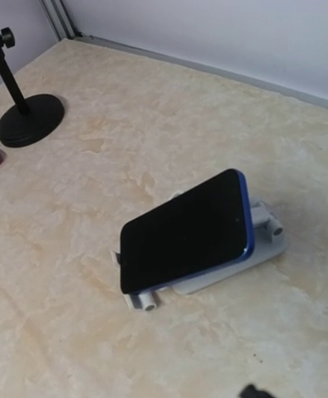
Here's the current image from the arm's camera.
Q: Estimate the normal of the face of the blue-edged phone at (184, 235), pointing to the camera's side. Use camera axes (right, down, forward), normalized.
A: (-0.75, -0.27, -0.60)
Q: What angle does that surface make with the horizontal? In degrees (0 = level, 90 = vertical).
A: 39°
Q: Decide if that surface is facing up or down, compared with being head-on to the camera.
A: up
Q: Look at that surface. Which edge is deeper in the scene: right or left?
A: the left edge
